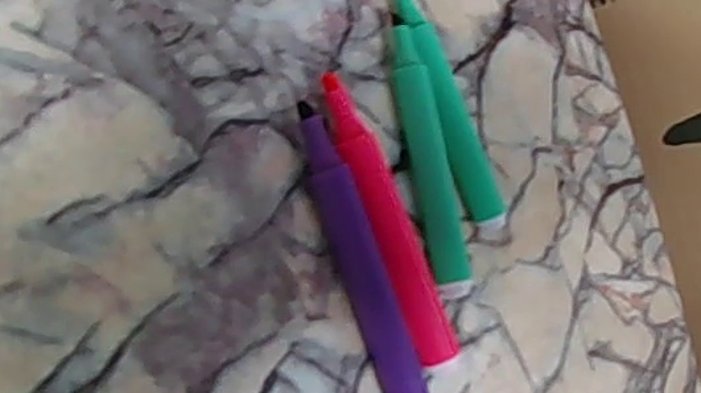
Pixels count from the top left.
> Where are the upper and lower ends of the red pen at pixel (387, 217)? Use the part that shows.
(329, 72) and (445, 363)
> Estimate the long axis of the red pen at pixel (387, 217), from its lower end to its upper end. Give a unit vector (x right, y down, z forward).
x=-0.37, y=-0.93, z=-0.04
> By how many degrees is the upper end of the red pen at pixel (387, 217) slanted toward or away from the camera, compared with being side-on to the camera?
toward by 5°
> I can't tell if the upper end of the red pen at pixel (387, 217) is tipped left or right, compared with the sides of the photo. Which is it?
left
